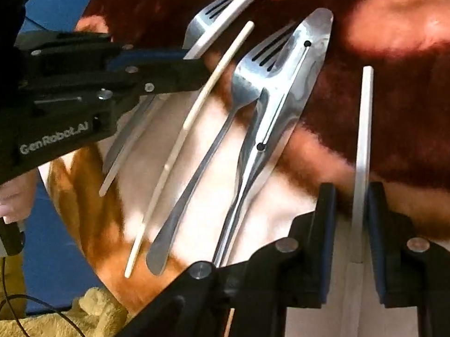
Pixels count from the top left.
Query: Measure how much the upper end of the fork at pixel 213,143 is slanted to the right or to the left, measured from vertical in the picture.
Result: 29° to the right
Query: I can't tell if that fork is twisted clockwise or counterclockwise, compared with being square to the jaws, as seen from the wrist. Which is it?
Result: Clockwise
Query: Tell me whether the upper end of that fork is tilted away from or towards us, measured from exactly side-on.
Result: Towards us
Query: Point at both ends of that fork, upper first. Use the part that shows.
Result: 291,21 and 153,273
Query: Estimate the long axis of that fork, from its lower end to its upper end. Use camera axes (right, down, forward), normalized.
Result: x=0.47, y=-0.81, z=-0.34
